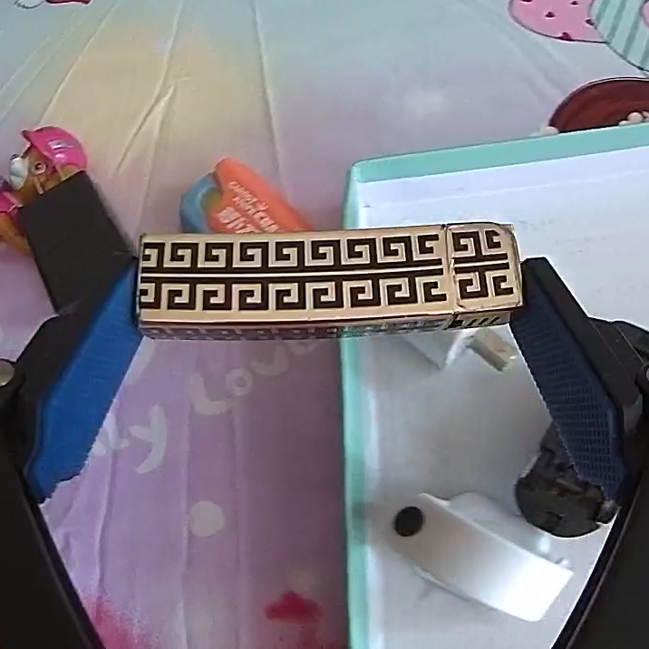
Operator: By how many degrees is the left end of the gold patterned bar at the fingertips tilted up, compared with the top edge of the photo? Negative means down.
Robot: -5
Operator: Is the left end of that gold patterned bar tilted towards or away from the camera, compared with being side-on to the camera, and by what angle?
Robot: Towards the camera by 1 degree
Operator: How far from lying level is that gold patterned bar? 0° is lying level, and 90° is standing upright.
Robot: 6 degrees
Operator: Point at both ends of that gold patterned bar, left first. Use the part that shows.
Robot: (136, 294) and (519, 263)
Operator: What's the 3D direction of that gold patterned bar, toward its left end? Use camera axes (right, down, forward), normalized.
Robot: (-1.00, 0.08, 0.00)
